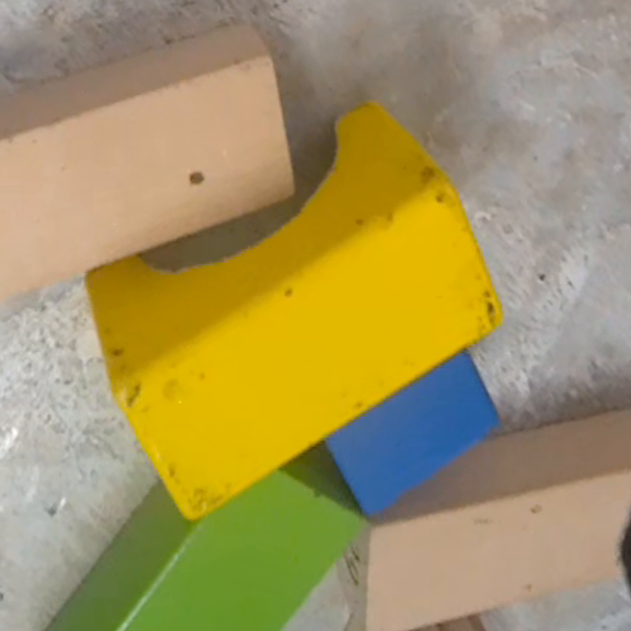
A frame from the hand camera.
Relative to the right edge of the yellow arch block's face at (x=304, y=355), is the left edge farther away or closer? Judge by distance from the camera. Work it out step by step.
Normal (right, down, forward): x=0.34, y=0.55, z=-0.76
Result: closer
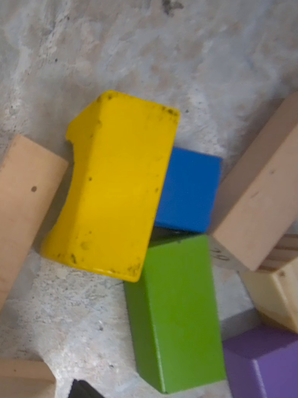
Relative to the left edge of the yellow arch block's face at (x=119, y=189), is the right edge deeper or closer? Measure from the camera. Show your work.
Normal (right, down, forward): x=0.61, y=-0.07, z=-0.79
Result: deeper
